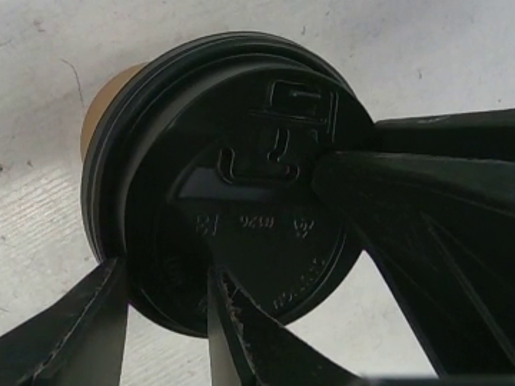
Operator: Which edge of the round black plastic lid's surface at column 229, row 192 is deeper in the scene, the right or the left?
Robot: the right edge
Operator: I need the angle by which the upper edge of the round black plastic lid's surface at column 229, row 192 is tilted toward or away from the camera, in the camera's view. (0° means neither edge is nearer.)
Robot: toward the camera by 19°
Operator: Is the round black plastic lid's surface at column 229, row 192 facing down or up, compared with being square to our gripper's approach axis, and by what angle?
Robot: up by 31°
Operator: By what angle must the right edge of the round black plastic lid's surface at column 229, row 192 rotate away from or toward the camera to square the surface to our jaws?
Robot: turn it toward the camera by 18°
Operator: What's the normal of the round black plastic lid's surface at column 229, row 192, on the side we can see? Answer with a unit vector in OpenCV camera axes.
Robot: x=0.41, y=0.30, z=-0.86
